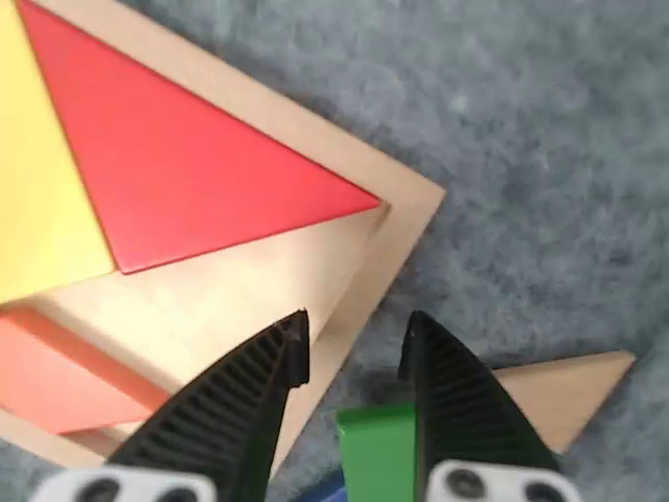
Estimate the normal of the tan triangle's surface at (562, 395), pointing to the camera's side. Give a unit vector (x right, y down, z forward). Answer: (-0.03, 0.29, -0.96)
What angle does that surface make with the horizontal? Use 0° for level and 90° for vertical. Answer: 3 deg
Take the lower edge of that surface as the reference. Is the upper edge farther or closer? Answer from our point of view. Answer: Closer
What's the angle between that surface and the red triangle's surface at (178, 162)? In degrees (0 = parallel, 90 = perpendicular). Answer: 2 deg
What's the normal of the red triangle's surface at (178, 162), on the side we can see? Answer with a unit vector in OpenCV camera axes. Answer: (-0.02, 0.25, -0.97)
